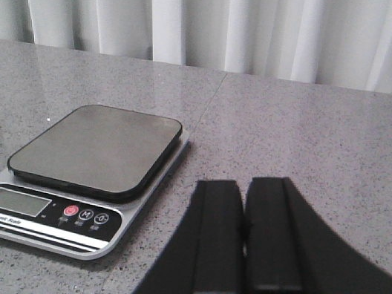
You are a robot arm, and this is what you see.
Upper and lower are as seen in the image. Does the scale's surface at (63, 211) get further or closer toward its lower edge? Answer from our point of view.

Closer.

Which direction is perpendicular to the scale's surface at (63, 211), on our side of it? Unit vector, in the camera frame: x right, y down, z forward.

[0.01, -0.76, -0.65]

